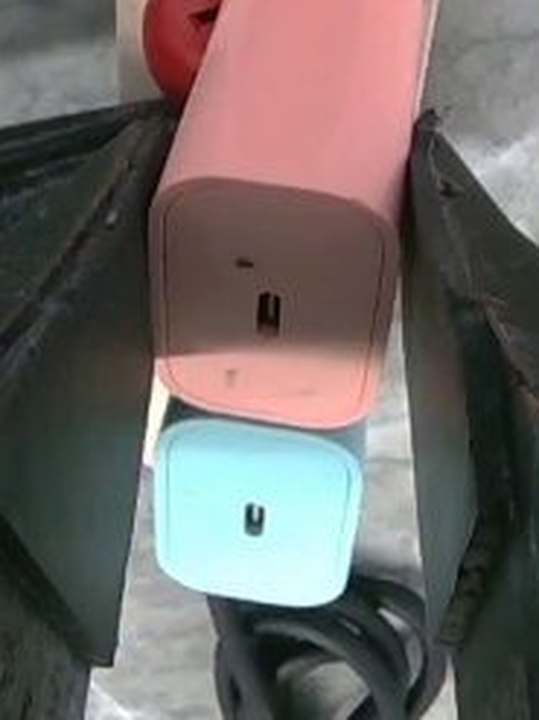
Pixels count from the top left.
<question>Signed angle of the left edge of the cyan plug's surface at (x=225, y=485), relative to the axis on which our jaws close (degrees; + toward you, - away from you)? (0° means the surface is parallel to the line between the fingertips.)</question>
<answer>-5</answer>
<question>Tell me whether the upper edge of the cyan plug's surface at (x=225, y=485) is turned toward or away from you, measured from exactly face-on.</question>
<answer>Toward</answer>
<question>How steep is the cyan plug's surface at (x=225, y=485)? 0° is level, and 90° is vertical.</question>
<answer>3 deg</answer>
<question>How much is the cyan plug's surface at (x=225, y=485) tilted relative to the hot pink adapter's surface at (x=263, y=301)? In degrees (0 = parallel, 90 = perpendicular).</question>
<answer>1 deg</answer>
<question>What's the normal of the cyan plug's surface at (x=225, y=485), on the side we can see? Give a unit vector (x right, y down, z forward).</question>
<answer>[-0.14, 0.74, -0.66]</answer>
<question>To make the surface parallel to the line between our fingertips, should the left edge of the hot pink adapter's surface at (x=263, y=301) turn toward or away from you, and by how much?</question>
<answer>Turn it 7 deg toward me</answer>
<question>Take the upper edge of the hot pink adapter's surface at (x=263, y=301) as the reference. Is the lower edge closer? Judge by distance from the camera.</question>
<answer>No</answer>
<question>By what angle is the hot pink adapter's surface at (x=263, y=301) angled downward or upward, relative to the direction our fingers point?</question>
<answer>20 deg up</answer>
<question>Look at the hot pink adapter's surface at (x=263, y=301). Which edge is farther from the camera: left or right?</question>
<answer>Left</answer>
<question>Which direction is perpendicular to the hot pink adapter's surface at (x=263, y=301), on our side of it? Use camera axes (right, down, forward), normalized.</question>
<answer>[-0.16, 0.73, -0.67]</answer>
